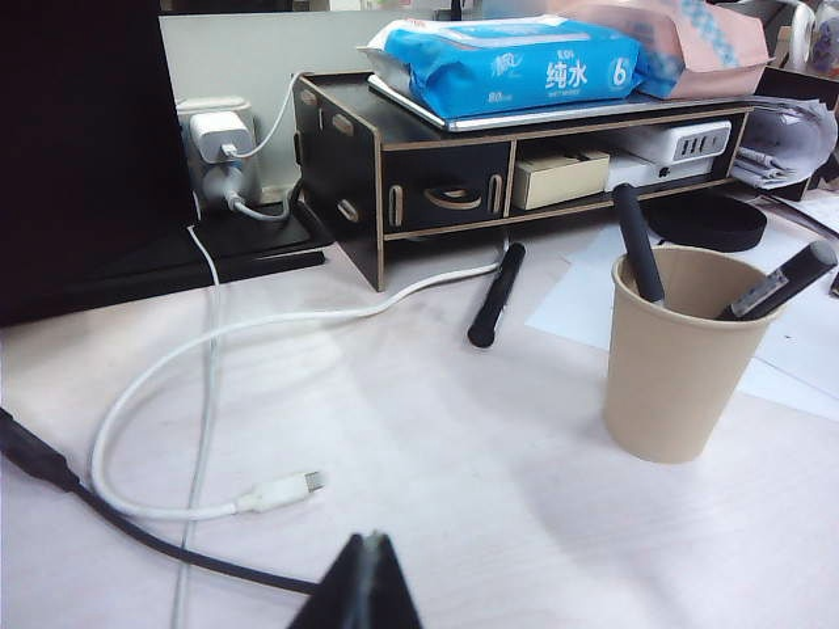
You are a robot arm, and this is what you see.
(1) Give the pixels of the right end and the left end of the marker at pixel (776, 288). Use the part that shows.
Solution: (832, 247) and (723, 325)
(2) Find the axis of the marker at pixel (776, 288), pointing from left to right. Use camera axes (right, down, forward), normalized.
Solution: [0.18, -0.46, -0.87]
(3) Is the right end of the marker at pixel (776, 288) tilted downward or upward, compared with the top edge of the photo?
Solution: Up
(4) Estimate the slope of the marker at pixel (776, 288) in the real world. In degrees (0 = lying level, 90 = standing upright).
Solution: 60 degrees
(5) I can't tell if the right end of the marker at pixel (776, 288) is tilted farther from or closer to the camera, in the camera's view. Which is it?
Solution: Closer
